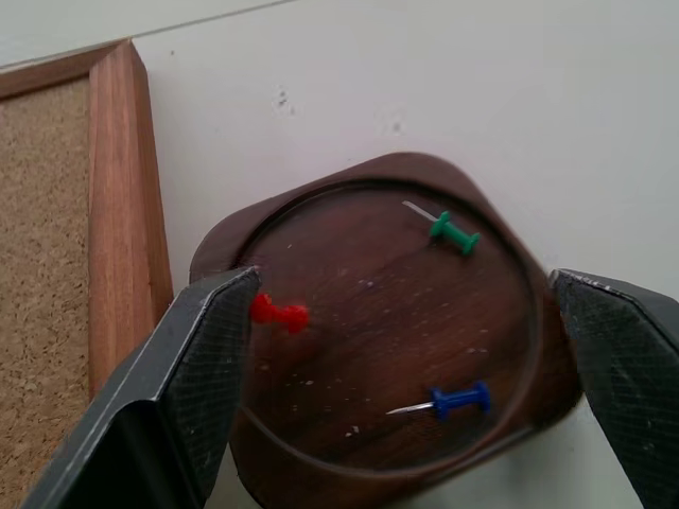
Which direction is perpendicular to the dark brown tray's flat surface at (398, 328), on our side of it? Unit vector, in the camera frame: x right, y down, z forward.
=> (-0.07, -0.53, -0.85)
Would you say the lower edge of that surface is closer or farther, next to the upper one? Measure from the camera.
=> Closer.
